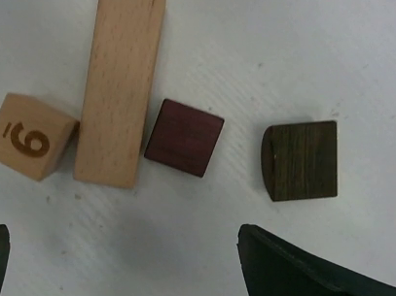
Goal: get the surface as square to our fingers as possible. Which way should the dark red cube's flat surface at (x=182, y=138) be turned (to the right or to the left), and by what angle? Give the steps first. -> Normal (right, down, forward): x=0.10, y=0.12, z=-0.99
Fingers: x=-0.12, y=-0.72, z=0.69
Result: turn it right by 5 degrees
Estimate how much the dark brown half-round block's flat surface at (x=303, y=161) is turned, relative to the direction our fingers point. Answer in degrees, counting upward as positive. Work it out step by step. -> Normal (right, down, forward): x=0.10, y=0.14, z=-0.98
Fingers: x=-0.12, y=-0.72, z=0.69
Result: 38
